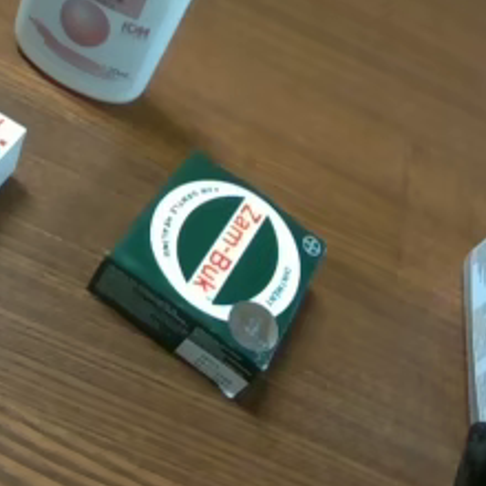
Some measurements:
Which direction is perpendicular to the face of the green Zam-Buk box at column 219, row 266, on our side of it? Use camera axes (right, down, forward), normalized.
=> (0.41, -0.48, -0.77)
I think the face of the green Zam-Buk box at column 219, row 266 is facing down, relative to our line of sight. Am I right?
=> no
